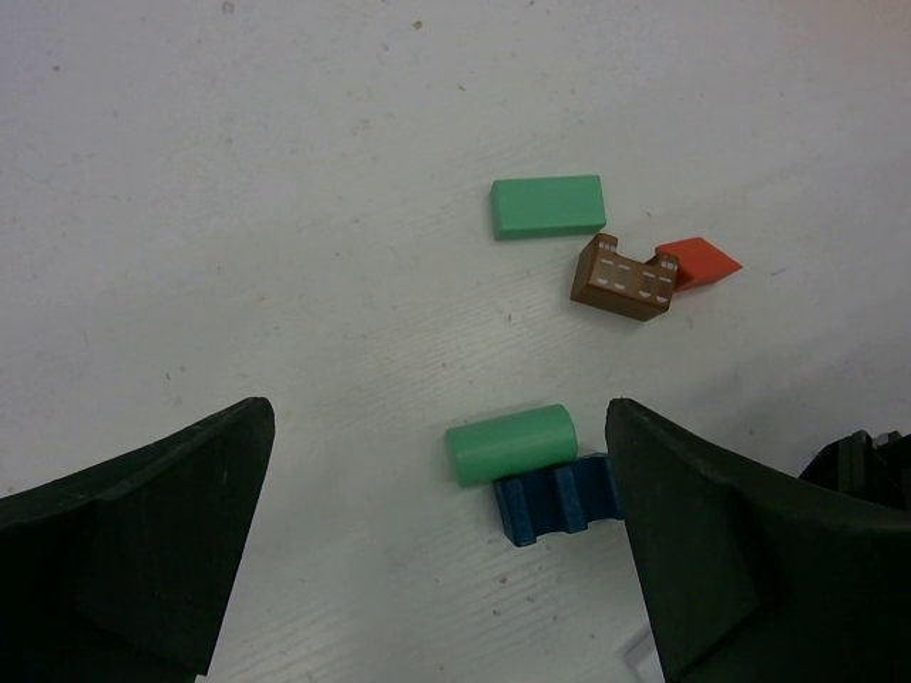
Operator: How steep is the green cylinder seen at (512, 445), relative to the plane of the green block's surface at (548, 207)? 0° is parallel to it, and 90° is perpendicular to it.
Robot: 0°
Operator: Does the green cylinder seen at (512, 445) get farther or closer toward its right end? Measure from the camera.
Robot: farther
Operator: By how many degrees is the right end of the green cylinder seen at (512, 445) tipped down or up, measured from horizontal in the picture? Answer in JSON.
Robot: {"direction": "up", "degrees": 13}
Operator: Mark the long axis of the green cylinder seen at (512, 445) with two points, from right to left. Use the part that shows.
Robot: (575, 430) and (450, 460)
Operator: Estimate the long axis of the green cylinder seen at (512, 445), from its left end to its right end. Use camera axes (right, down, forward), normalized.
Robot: (0.97, -0.20, 0.11)
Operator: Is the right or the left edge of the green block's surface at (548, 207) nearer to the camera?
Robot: the left edge
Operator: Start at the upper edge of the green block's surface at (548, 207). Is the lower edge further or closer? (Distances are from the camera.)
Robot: closer
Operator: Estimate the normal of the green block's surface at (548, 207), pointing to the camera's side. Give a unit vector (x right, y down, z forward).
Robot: (0.09, -0.15, -0.98)
